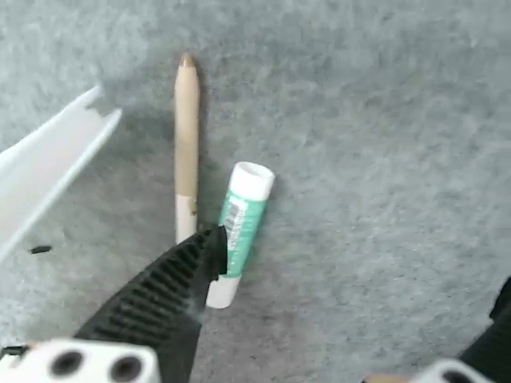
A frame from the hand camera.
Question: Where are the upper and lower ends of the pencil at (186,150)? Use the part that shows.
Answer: (185,53) and (187,242)

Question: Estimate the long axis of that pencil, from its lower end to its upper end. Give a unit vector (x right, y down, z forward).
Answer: (0.05, -0.94, -0.33)

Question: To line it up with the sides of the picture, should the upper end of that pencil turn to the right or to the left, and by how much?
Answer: turn it to the right by 1 degree

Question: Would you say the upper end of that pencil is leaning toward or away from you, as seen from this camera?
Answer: toward me

